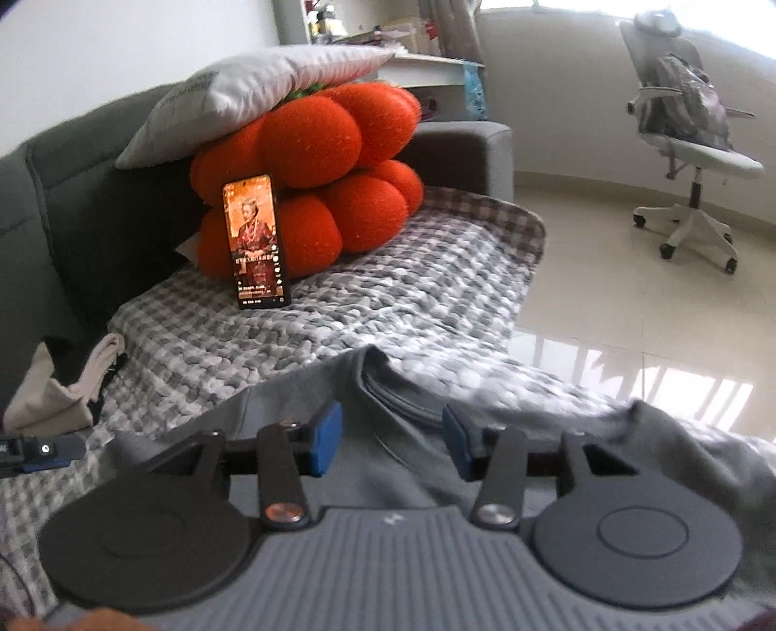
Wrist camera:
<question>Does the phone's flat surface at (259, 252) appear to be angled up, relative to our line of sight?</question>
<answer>No.</answer>
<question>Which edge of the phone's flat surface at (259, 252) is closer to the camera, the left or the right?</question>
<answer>Right.</answer>
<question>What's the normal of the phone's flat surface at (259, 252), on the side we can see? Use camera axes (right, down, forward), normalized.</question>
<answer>[-0.07, 0.33, -0.94]</answer>
